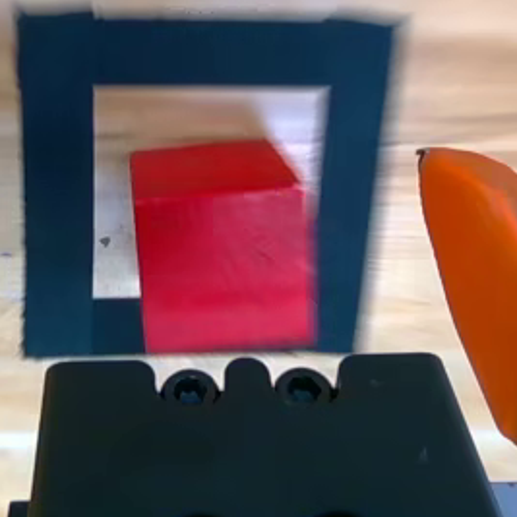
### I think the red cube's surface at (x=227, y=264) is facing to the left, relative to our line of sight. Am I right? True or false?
False.

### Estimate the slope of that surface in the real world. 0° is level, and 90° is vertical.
1°.

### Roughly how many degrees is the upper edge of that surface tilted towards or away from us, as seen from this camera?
Towards by 25°.

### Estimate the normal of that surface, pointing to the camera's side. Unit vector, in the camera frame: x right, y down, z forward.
x=0.17, y=0.41, z=-0.90

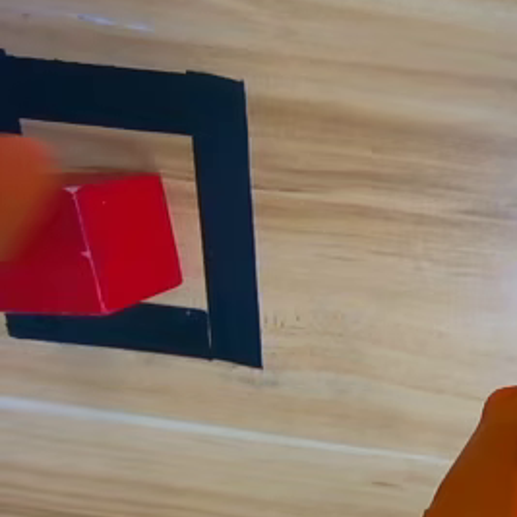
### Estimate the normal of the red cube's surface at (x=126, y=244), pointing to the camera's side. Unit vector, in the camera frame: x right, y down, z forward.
x=0.90, y=-0.06, z=-0.44

